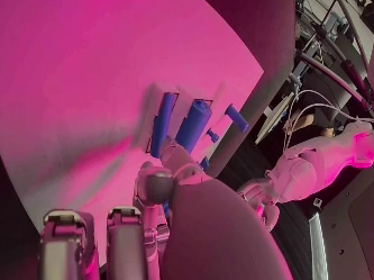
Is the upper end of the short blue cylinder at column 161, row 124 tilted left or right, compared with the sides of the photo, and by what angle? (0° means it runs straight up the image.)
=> 18° right
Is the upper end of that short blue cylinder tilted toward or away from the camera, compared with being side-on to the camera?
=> toward
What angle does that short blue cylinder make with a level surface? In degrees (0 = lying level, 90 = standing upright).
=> 6°
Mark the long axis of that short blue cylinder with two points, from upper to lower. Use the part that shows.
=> column 172, row 92 and column 151, row 155
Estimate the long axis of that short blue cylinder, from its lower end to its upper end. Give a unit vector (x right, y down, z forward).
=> (0.42, -0.83, -0.37)
